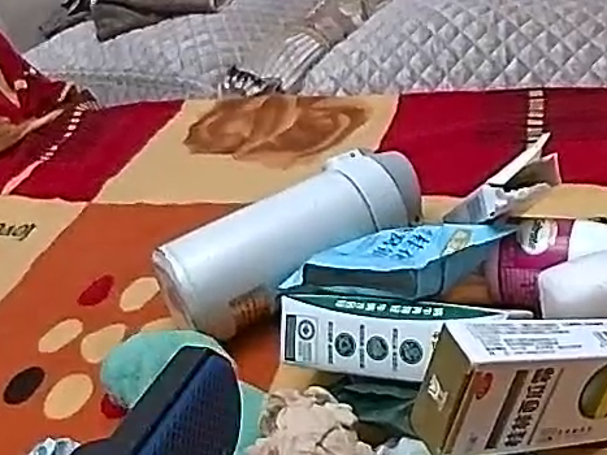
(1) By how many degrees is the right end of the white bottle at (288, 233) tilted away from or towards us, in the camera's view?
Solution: away by 21 deg
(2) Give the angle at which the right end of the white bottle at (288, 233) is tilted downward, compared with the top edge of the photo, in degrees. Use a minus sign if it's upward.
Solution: -31
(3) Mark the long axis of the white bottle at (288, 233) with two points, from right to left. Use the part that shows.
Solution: (408, 160) and (170, 307)
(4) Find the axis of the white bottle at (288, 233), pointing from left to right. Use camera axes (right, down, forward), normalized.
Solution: x=0.79, y=-0.48, z=0.37
